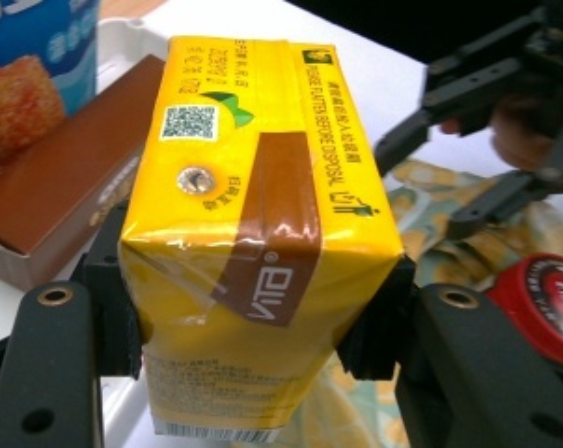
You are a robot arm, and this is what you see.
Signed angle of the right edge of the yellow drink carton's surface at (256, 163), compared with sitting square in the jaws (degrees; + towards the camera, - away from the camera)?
-3
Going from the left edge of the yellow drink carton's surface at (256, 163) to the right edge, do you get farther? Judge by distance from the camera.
yes
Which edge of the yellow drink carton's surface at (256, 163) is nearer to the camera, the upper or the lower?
lower
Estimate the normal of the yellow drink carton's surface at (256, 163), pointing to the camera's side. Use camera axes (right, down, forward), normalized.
(0.24, -0.60, -0.76)
